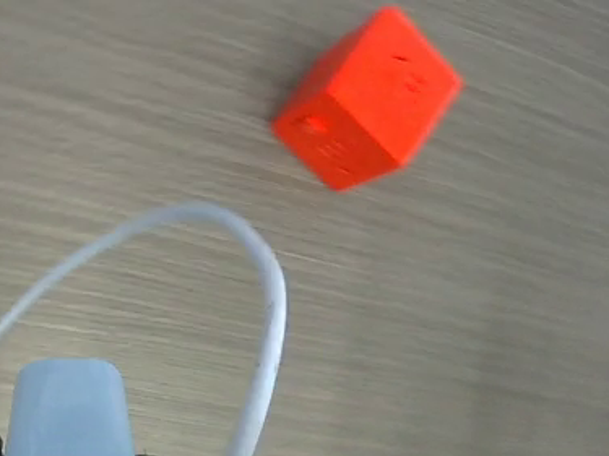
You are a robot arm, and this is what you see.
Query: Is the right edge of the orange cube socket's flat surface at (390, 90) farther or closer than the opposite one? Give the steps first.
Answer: Normal (right, down, forward): (0.50, -0.15, -0.85)
Result: Farther.
